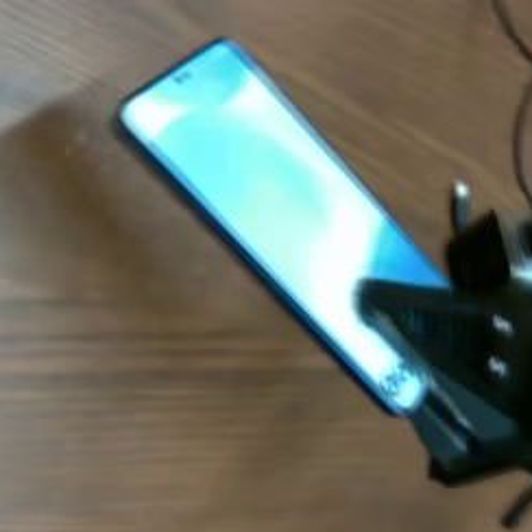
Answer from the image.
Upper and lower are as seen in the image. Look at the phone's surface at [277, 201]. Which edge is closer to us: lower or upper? The lower edge
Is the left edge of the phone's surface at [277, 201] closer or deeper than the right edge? Closer
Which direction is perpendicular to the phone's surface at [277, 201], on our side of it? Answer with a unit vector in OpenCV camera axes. (0.49, -0.40, -0.78)
